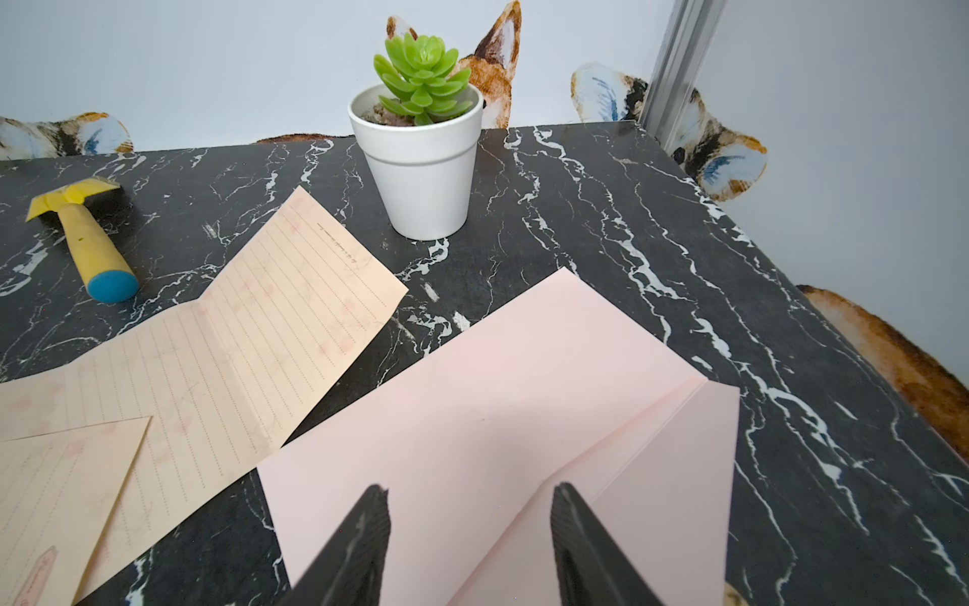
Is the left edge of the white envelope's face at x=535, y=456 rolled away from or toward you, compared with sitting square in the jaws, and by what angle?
1 degree away from me
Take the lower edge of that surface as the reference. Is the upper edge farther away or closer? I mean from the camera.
farther away
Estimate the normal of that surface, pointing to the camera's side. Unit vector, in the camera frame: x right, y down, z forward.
x=0.01, y=-0.68, z=-0.73
